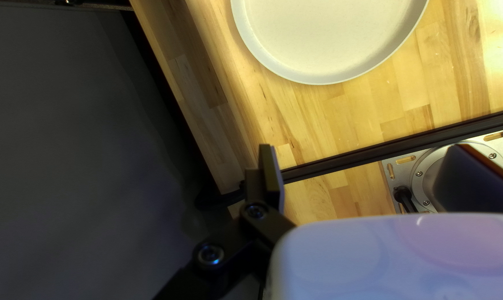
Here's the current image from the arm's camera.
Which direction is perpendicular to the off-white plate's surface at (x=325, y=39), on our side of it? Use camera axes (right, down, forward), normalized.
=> x=-0.15, y=0.39, z=-0.91
